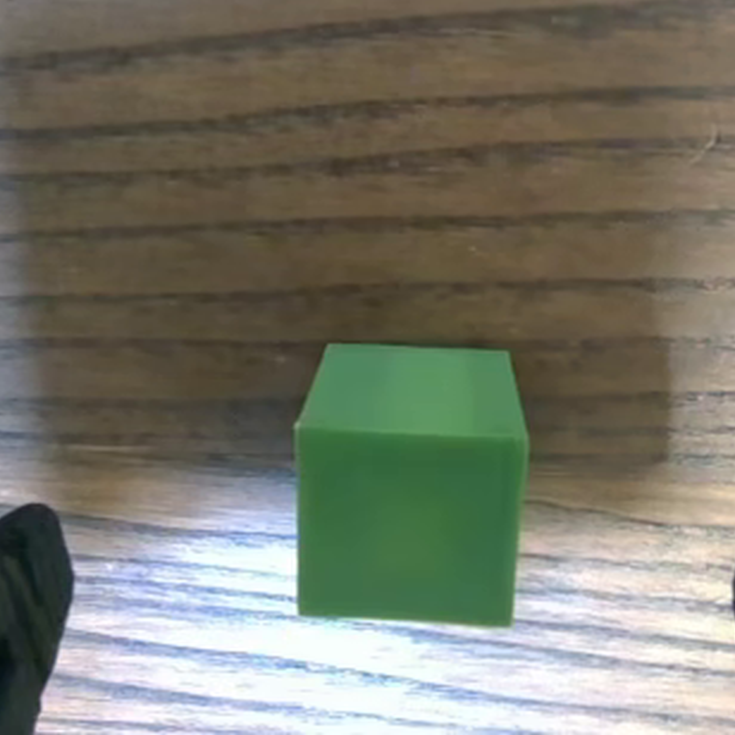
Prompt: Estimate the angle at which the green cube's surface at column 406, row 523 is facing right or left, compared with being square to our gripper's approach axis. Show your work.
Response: Normal (right, down, forward): (-0.08, 0.33, -0.94)
Fingers: (0.05, -0.53, 0.84)
Result: left by 1 degree

